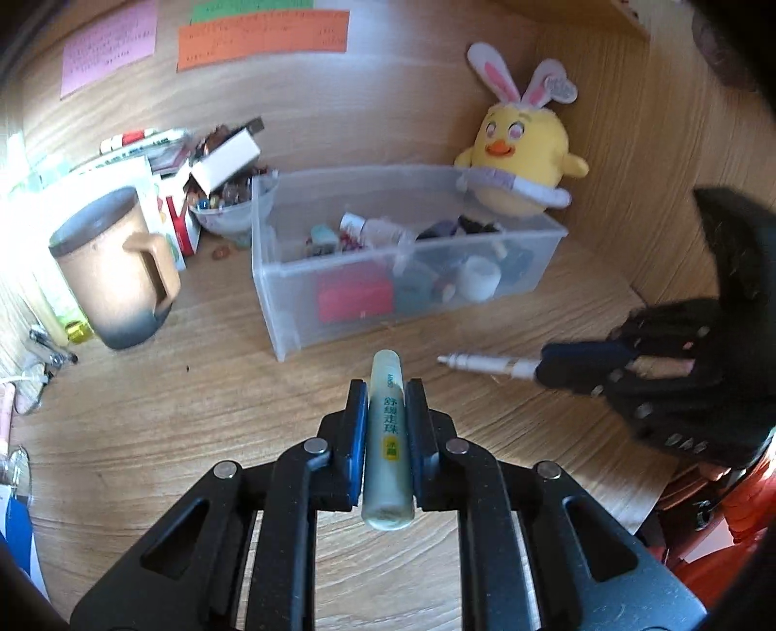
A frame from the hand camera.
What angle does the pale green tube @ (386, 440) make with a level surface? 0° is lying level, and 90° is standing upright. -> 21°
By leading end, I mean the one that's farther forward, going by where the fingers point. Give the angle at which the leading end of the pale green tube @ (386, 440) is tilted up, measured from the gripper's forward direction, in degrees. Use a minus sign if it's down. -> 9
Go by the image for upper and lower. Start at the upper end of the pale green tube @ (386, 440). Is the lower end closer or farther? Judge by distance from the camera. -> closer
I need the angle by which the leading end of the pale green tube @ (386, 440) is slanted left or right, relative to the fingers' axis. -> 0°
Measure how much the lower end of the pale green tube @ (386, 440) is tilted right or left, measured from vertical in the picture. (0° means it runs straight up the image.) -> 1° right
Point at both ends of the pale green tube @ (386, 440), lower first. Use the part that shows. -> (387, 530) and (385, 350)
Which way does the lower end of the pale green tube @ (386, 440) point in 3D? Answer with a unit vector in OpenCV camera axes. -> (0.01, 0.41, -0.91)
